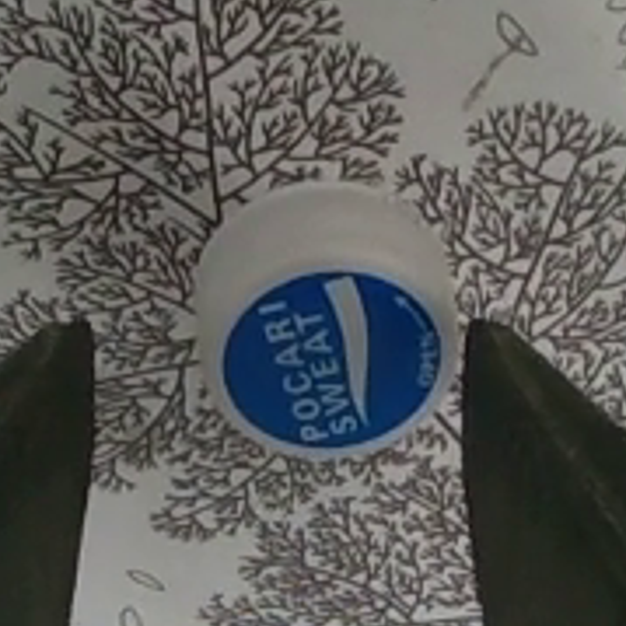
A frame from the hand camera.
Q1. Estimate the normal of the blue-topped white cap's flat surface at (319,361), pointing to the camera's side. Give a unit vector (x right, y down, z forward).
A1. (0.07, 0.54, -0.84)

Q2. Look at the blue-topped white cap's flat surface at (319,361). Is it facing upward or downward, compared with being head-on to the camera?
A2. Down

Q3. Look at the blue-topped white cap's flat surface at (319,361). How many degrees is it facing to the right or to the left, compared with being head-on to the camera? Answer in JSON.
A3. {"direction": "right", "degrees": 5}

